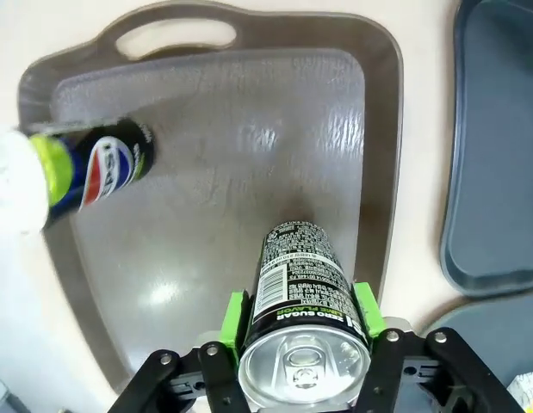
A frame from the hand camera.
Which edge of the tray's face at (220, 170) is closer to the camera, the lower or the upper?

upper

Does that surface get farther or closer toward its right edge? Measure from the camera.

closer

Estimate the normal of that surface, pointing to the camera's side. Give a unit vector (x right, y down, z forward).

x=-0.09, y=0.36, z=-0.93

